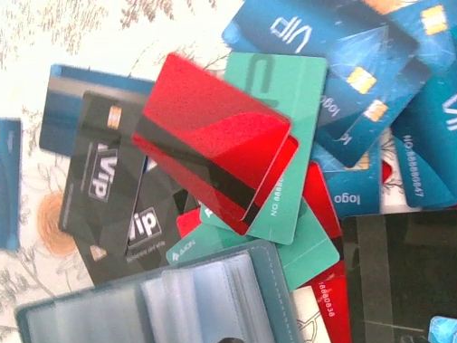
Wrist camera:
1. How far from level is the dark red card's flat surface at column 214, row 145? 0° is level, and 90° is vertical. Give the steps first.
Normal (right, down, forward): x=-0.58, y=-0.10, z=-0.81
Up: x=-0.53, y=-0.08, z=-0.84
Result: 3 degrees.
